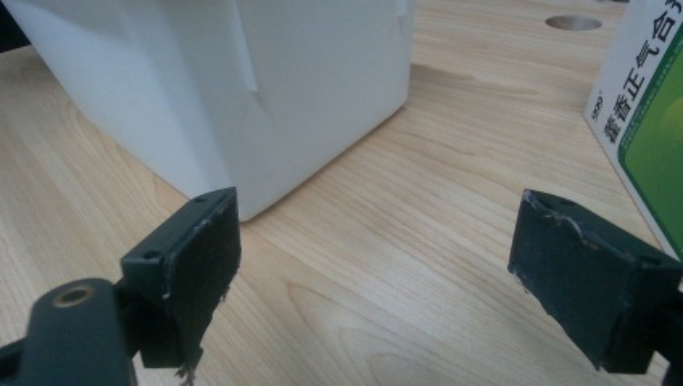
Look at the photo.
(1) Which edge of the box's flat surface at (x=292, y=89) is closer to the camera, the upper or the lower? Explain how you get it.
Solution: Normal (right, down, forward): [0.75, 0.41, -0.52]
Result: Upper.
